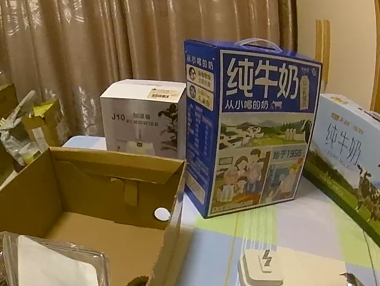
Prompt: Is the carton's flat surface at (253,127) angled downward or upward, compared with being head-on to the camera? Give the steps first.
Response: Normal (right, down, forward): x=0.43, y=0.40, z=-0.81
Result: Downward

